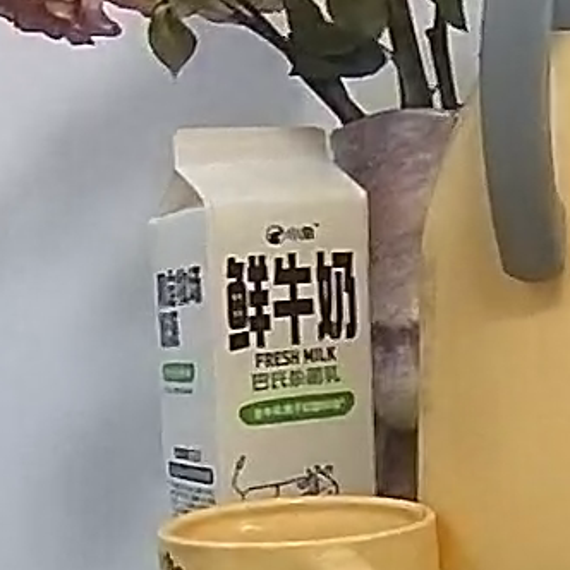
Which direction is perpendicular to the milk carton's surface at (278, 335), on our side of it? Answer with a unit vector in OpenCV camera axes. [0.38, -0.06, -0.92]
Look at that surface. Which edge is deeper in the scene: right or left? right
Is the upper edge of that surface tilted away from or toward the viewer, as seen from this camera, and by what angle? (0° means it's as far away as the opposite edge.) 2 degrees away
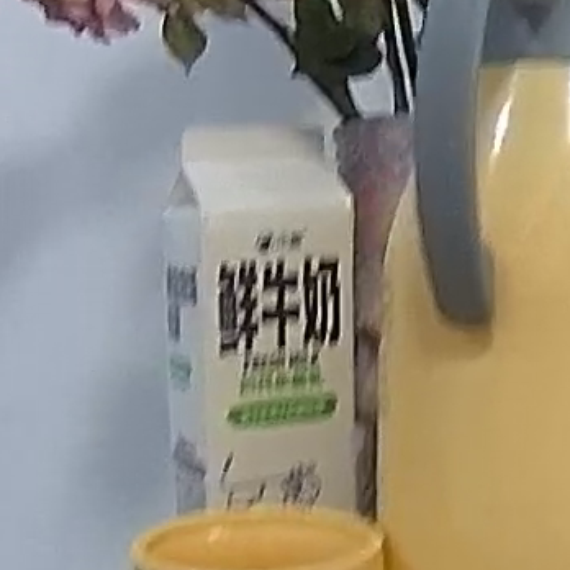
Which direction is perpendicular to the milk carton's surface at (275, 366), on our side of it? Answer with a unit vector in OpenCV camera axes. [0.30, 0.02, -0.95]
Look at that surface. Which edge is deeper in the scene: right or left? right
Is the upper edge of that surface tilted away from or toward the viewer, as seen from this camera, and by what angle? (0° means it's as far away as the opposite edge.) 5 degrees toward
